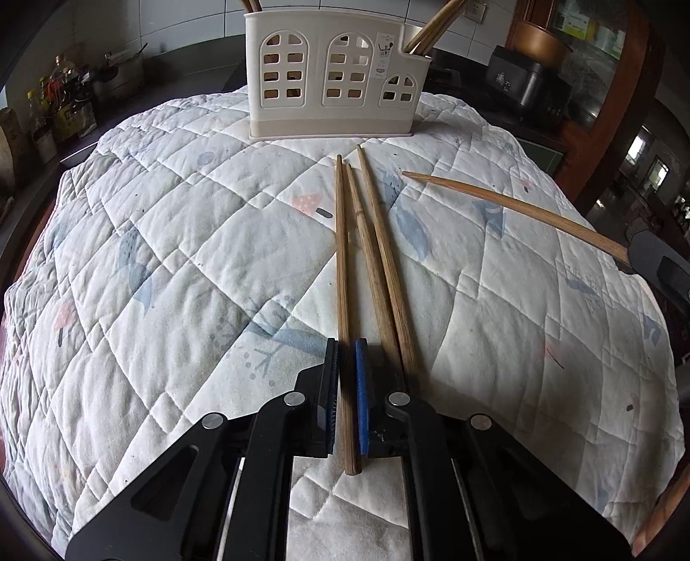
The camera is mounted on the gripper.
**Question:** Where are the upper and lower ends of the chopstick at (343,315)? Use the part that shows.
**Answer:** (339,154) and (350,475)

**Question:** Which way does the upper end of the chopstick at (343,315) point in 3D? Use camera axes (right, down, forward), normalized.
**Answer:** (-0.03, -0.82, 0.57)

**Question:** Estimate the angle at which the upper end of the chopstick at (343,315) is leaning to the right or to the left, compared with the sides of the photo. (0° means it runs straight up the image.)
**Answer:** to the left by 2 degrees

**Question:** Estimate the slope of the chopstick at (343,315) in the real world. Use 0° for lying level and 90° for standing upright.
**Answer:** 1 degree

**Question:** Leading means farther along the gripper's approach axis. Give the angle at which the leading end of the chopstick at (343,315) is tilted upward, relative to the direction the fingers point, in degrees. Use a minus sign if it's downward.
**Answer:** 40

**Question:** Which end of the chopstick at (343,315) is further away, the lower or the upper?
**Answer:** the upper end

